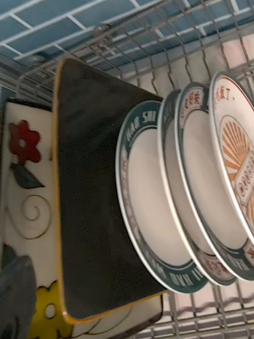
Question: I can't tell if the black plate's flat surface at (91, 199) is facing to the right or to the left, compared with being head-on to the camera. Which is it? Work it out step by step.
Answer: Normal (right, down, forward): [0.72, -0.22, -0.66]
Result: to the right

